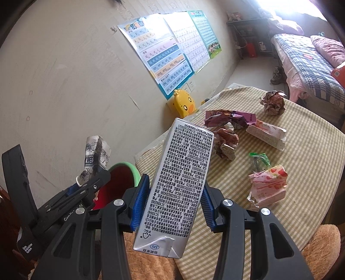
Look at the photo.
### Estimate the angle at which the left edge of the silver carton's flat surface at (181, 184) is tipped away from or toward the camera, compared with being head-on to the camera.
15 degrees toward.

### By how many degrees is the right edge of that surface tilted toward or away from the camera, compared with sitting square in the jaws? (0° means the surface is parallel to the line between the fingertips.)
11 degrees away.

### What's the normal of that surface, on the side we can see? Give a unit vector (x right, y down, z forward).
(0.19, -0.36, -0.92)

